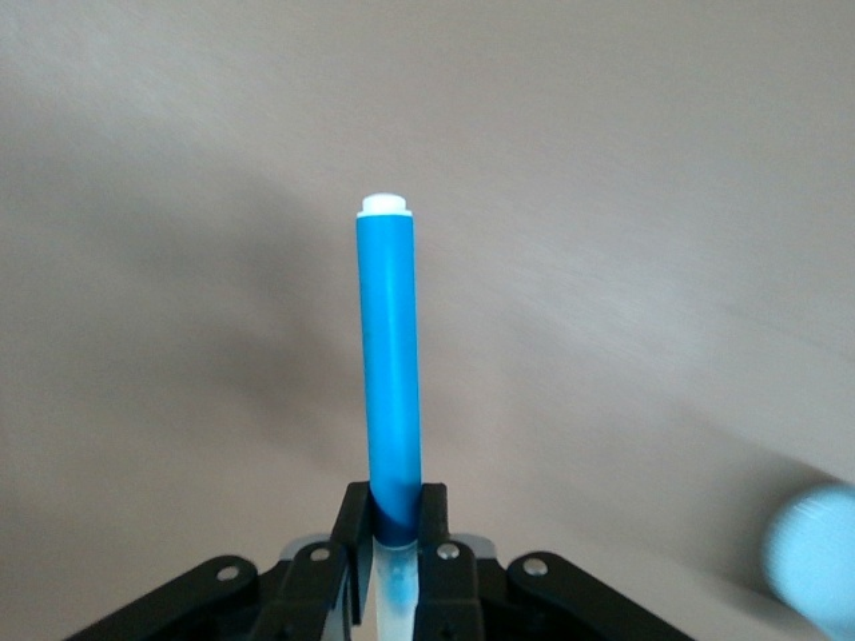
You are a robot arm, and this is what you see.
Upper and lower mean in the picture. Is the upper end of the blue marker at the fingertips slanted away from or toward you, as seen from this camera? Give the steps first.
Ends: upper <384, 194>; lower <399, 640>
Axis, lower to upper (right, down, forward): (-0.02, -0.98, -0.18)
Result: toward

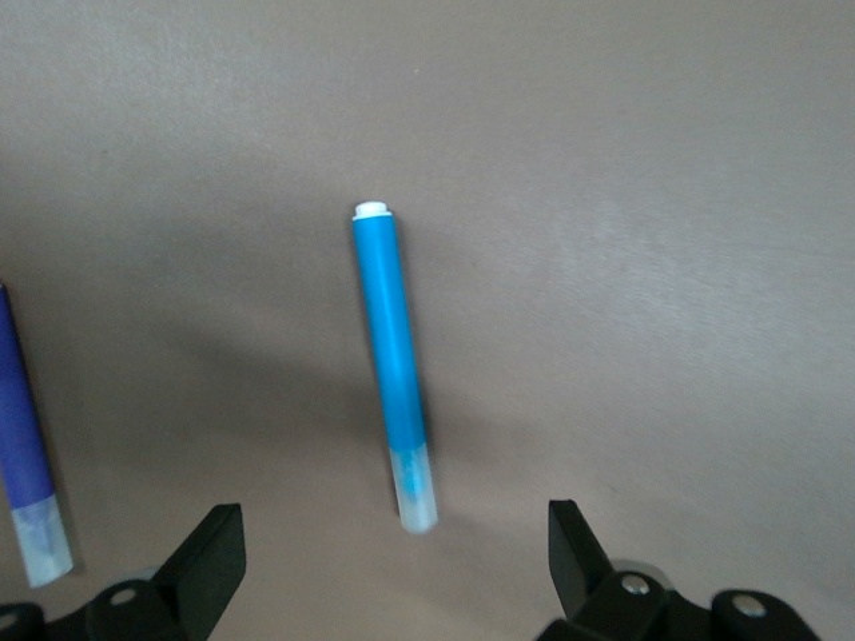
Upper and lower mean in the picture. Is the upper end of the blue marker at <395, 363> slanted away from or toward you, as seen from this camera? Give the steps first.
Ends: upper <370, 201>; lower <421, 532>
Axis, lower to upper (right, down, forward): (-0.13, -0.97, -0.19)
Result: toward

